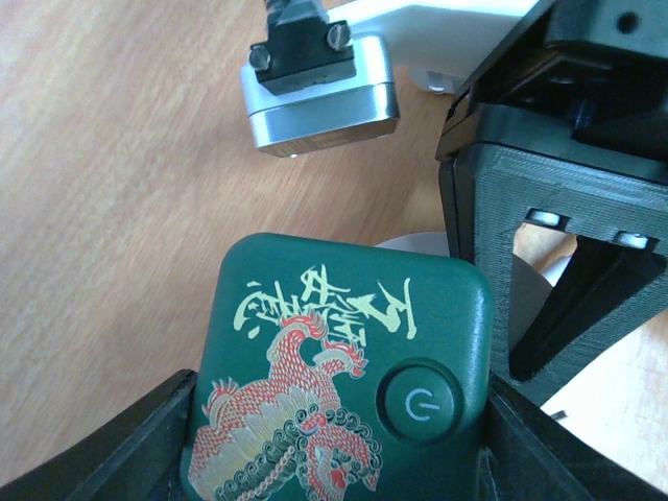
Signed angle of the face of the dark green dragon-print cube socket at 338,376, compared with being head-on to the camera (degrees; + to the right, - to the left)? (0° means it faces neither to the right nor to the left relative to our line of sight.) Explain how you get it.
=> Normal (right, down, forward): [-0.09, -0.19, -0.98]
Result: -5
